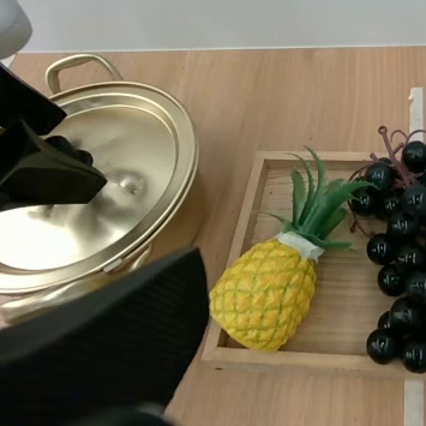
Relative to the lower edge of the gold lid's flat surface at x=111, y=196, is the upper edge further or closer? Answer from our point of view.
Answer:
further
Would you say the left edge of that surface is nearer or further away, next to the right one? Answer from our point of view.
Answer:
further away
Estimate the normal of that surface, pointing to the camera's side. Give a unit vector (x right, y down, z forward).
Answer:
(-0.35, -0.47, -0.81)
